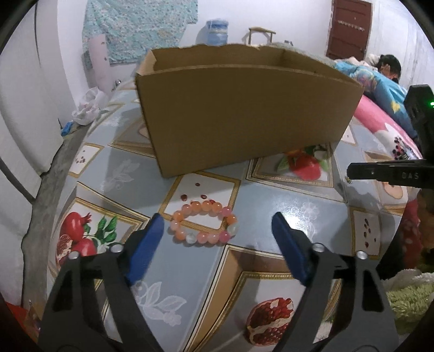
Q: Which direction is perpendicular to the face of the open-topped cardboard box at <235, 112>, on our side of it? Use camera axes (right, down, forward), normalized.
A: x=0.29, y=0.77, z=-0.57
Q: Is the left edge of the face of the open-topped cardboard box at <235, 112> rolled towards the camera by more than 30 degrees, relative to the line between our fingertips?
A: no
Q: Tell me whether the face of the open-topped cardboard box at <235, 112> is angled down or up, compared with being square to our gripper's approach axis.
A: down
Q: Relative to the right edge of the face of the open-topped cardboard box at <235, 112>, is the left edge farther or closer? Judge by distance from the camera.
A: closer
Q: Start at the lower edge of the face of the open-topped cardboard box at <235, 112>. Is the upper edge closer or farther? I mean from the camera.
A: closer
